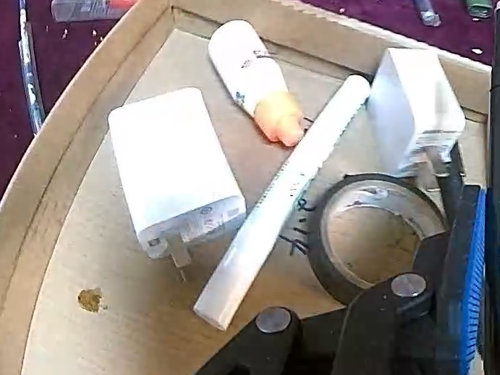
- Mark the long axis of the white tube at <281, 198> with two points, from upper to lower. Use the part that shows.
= <364, 78> and <207, 322>
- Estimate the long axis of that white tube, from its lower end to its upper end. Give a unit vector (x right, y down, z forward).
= (0.55, -0.73, 0.40)
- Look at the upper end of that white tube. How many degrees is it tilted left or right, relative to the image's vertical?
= 33 degrees right
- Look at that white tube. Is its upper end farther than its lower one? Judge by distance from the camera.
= yep
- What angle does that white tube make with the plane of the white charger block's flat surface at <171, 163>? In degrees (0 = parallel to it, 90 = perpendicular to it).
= 1 degree
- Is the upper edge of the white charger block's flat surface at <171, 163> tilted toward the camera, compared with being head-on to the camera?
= nope
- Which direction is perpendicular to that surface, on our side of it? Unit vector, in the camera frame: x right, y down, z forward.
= (0.00, -0.45, -0.89)
